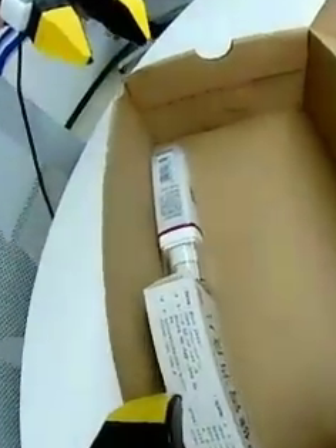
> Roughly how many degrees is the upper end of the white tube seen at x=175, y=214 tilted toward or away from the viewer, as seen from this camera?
Away by 33°
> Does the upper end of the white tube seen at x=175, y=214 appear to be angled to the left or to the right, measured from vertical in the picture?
Left
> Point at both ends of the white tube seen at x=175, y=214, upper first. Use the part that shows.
x=167, y=147 and x=186, y=280
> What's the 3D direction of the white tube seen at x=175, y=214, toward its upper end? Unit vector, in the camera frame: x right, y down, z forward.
[-0.13, -0.86, 0.49]
